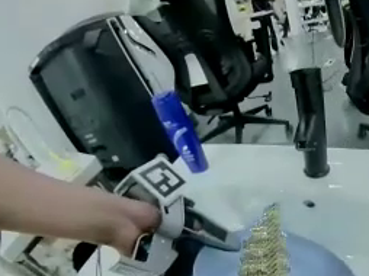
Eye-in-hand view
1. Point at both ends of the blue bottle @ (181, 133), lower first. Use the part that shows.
(202, 171) and (160, 92)
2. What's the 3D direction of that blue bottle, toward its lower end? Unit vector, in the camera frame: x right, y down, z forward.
(0.43, 0.83, 0.36)
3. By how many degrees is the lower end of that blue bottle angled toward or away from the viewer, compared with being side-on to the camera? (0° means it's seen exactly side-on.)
21 degrees away.
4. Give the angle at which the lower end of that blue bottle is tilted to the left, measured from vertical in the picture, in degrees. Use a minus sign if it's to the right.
-28
